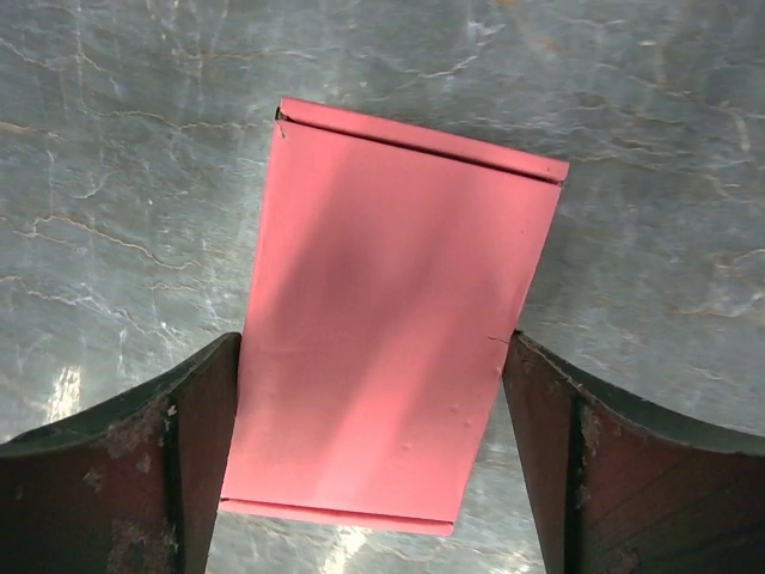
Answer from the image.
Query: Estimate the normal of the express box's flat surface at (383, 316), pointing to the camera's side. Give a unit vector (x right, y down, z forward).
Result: [0.08, 0.26, -0.96]
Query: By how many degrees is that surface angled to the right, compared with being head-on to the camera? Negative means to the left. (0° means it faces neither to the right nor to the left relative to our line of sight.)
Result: 5
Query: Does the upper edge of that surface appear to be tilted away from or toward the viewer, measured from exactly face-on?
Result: toward
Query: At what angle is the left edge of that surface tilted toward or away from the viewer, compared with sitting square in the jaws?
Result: toward by 4 degrees
